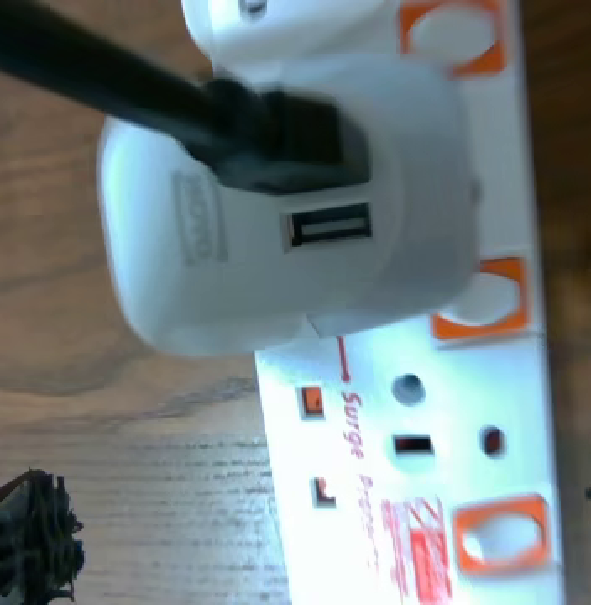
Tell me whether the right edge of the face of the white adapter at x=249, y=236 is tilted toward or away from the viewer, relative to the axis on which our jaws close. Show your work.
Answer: Normal (right, down, forward): (-0.25, 0.17, -0.95)
Line between the fingertips: (1.00, 0.01, -0.04)
Result: Toward.
